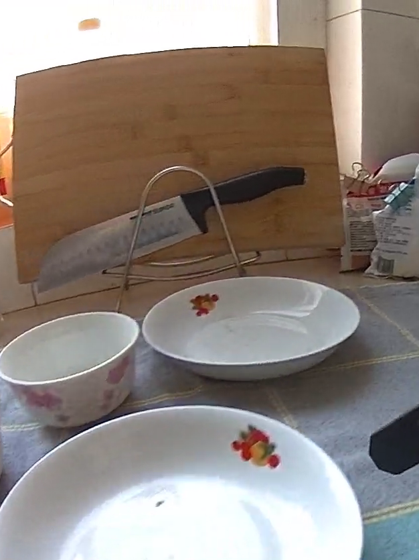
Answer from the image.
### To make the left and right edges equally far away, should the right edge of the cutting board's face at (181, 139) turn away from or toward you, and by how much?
Turn it 1° toward me.

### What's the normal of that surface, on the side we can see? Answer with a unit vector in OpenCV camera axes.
[0.06, -0.06, -1.00]

